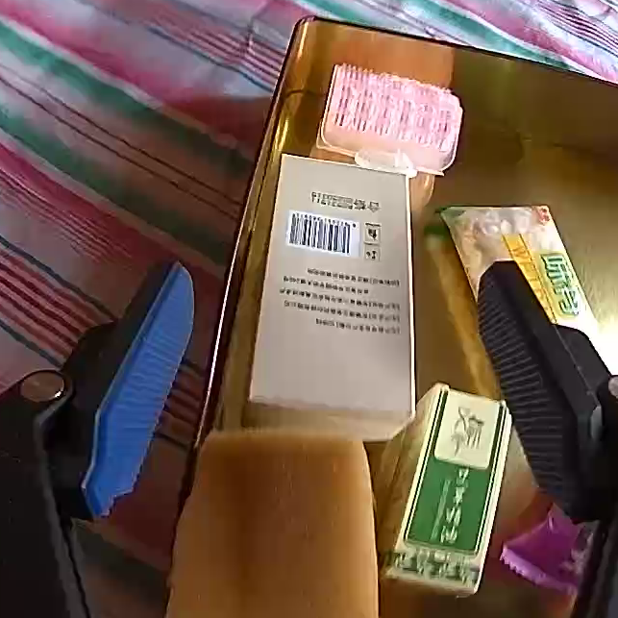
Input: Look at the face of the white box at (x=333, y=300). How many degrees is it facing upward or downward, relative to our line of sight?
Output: Up by 27°.
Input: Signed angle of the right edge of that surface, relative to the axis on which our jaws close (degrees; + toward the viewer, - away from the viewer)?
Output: -11
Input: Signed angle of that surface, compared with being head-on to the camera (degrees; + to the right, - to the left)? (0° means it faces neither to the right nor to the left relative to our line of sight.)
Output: 13
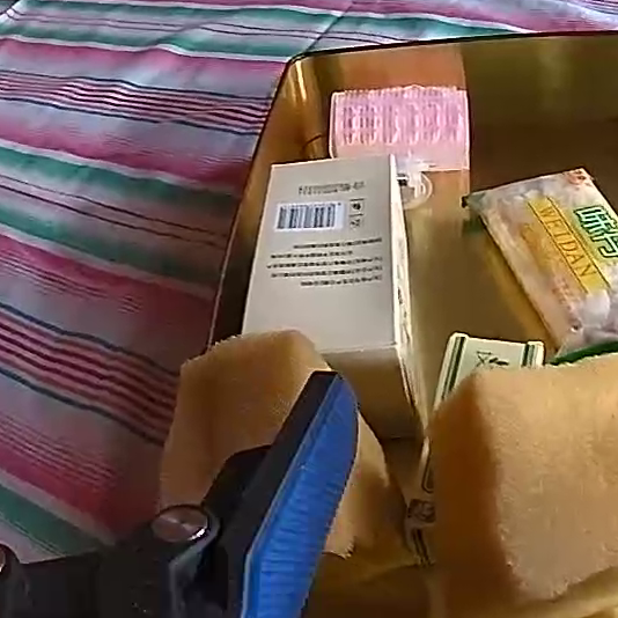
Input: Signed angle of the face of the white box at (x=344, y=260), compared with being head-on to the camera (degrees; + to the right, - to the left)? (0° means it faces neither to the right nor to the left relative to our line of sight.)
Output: -12
